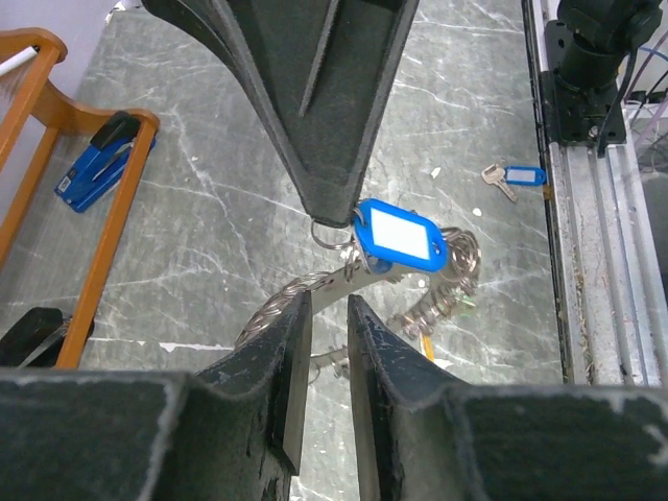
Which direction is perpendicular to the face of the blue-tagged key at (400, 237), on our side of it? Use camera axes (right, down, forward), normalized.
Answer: x=0.48, y=-0.37, z=-0.79
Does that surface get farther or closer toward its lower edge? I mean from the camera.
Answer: closer
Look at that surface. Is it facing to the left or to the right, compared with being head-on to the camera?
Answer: right
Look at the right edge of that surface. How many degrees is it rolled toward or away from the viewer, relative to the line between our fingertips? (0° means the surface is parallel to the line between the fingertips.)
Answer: 30° away
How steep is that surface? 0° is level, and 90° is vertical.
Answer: 39°
